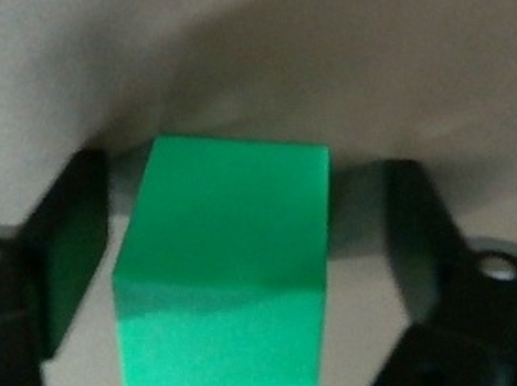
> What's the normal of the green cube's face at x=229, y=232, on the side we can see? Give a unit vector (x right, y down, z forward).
[0.00, -0.59, -0.81]
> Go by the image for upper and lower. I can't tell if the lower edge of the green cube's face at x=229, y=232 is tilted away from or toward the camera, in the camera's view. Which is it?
Toward
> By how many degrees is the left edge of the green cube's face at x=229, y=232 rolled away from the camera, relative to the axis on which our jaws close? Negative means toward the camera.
-3
